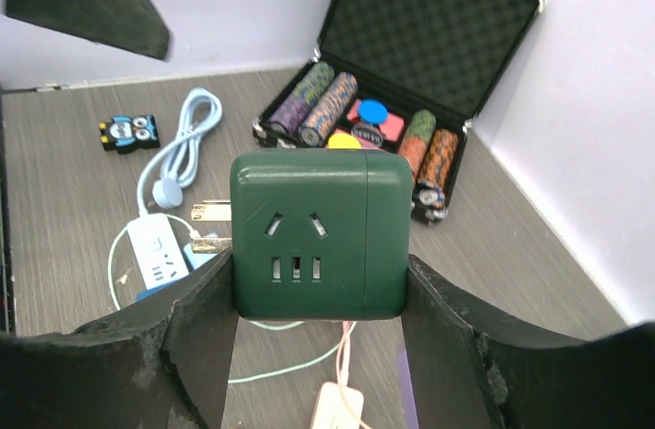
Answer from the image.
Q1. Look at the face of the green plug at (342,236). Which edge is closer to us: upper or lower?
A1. upper

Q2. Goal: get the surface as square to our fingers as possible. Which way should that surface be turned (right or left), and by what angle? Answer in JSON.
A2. {"turn": "left", "degrees": 2}

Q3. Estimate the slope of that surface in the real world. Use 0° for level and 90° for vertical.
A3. 43 degrees

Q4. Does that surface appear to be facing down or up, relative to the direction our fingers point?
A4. up

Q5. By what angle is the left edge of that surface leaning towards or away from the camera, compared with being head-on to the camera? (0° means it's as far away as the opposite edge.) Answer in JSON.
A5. {"direction": "towards", "degrees": 3}

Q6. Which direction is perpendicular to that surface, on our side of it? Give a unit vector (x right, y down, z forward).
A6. (0.02, 0.14, -0.99)

